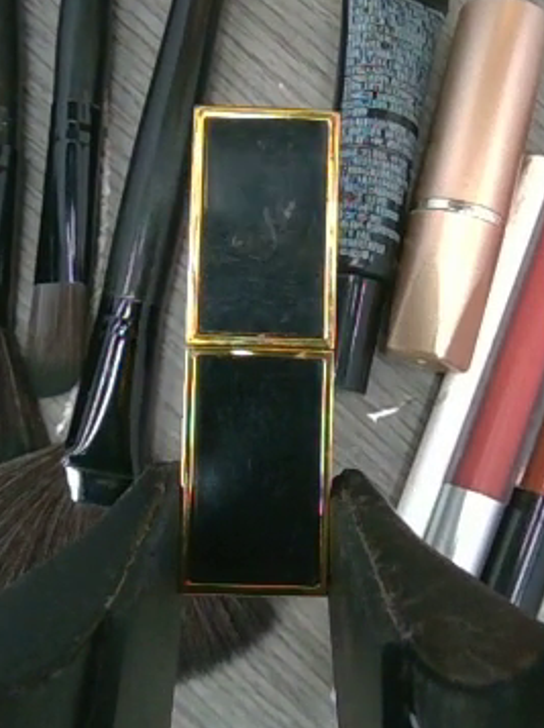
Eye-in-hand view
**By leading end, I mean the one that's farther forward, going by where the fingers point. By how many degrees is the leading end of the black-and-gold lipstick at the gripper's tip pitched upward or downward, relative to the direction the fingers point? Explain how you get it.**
Ends: upper x=263, y=108; lower x=255, y=594
Axis, lower to upper (right, down, forward): x=0.01, y=-0.99, z=0.10
Fingers: x=0.00, y=-0.75, z=0.66
Result: up by 35 degrees

